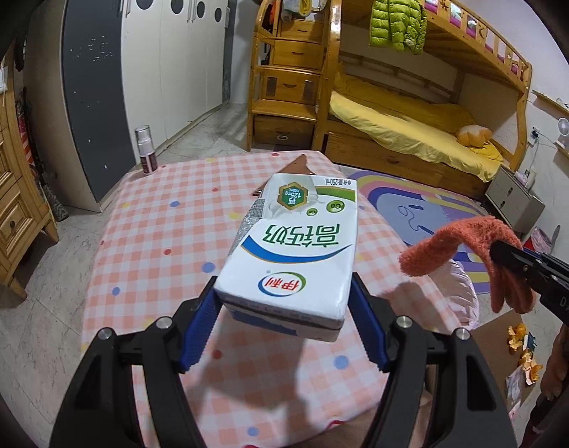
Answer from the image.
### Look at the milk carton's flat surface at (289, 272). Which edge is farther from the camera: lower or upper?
The upper edge.

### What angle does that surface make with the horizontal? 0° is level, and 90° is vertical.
8°.

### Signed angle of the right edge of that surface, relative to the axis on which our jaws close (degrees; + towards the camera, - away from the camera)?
3

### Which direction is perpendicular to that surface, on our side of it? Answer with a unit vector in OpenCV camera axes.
(-0.04, -0.77, -0.64)

